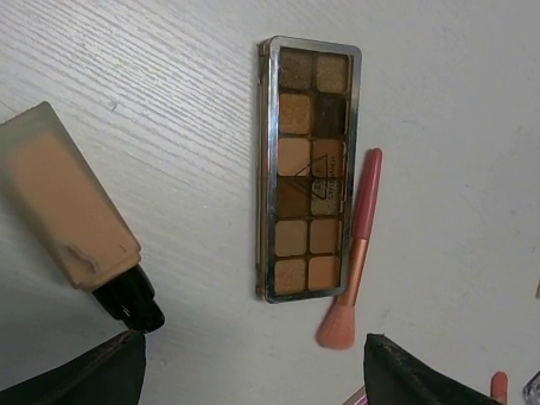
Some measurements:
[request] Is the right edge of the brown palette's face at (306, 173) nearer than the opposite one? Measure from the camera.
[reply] No.
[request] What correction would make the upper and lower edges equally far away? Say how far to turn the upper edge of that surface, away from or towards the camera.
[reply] Turn it away from the camera by 3 deg.
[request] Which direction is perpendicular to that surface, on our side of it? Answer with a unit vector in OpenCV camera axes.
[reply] (0.43, 0.09, -0.90)
